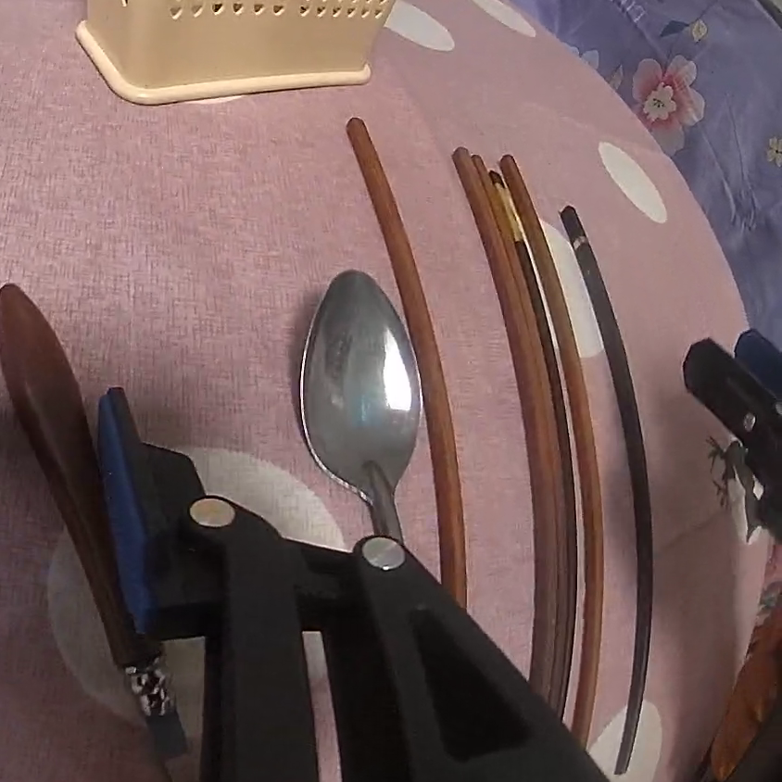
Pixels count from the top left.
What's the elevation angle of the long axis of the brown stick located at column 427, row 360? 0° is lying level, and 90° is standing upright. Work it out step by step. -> Ends: lower column 455, row 609; upper column 353, row 118
Axis, upper to lower (right, down, forward): (0.18, 0.91, -0.38)
Up: (0.51, -0.42, -0.75)
Result: 0 degrees.
